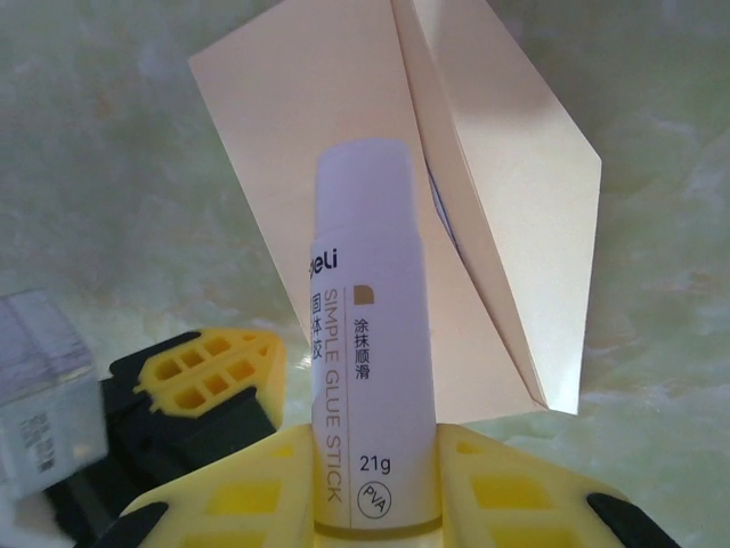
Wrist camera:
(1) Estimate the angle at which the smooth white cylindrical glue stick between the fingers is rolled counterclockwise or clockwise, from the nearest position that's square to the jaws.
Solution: counterclockwise by 1°
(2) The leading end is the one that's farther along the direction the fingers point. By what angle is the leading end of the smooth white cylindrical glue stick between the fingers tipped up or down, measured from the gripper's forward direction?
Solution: up by 49°
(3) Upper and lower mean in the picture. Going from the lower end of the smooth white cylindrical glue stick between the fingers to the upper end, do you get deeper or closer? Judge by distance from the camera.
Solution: deeper
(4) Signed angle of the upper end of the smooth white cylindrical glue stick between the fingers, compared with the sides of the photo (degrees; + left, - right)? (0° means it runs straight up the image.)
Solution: 2
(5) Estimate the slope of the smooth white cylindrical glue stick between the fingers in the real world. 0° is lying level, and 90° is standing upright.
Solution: 32°
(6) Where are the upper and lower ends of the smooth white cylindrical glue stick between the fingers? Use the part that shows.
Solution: (361, 139) and (377, 536)
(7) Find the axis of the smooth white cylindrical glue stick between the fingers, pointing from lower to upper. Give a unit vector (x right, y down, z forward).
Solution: (-0.04, -0.96, 0.29)
